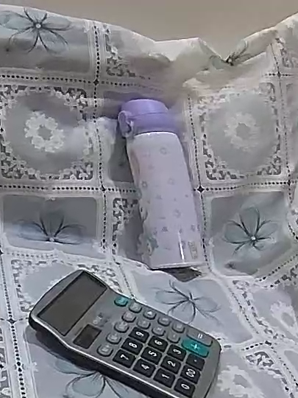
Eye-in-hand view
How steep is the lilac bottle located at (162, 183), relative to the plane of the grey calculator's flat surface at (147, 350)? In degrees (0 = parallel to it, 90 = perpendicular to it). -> 56°
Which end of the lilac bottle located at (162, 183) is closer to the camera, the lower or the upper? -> The lower end
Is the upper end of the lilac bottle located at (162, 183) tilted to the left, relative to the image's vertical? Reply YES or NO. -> YES
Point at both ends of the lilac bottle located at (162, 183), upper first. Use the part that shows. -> (143, 98) and (176, 270)
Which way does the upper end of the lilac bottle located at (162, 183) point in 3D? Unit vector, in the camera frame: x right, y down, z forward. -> [-0.13, -0.98, 0.14]
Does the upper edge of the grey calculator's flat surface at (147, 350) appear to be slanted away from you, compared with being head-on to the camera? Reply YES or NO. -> YES
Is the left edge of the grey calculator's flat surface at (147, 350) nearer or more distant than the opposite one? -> Nearer
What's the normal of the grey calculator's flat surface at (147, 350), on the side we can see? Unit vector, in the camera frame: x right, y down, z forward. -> [0.26, -0.92, -0.28]
